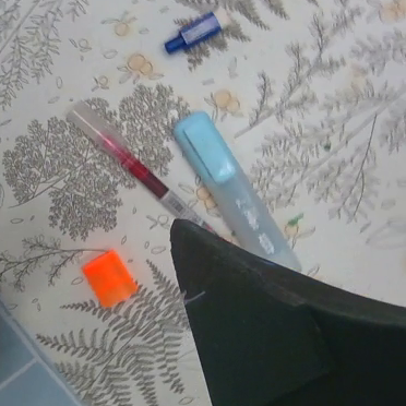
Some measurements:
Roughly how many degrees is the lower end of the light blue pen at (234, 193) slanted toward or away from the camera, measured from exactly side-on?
away by 16°
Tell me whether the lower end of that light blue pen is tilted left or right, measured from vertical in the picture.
right
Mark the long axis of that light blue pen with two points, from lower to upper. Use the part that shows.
(288, 275) and (184, 118)
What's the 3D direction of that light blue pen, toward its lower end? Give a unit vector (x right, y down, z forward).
(0.51, 0.82, 0.25)
